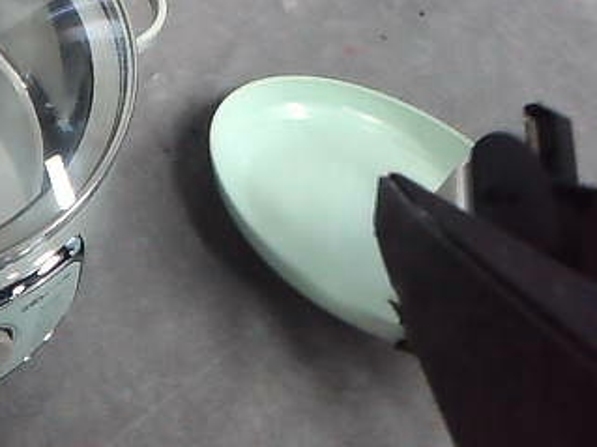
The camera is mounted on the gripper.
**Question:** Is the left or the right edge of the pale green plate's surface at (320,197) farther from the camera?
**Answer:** the right edge

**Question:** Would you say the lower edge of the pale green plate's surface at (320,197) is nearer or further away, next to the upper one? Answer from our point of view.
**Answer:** nearer

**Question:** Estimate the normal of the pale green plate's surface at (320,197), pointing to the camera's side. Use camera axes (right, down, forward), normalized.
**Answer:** (0.38, -0.50, -0.78)

